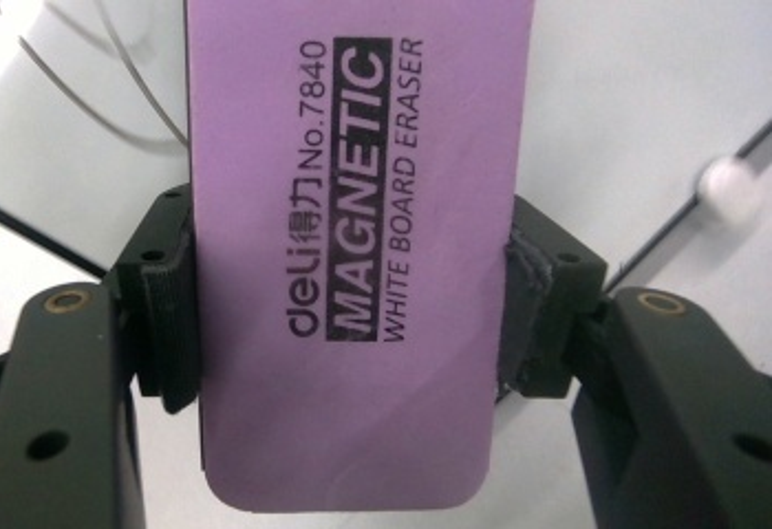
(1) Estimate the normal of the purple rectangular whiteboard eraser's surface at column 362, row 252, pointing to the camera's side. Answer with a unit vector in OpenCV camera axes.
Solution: (0.17, 0.22, -0.96)
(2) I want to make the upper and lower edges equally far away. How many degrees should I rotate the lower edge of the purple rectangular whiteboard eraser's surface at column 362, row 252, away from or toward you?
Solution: Turn it toward me by 11°.
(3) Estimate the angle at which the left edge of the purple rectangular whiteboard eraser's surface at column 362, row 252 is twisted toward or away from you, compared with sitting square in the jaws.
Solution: 0°.
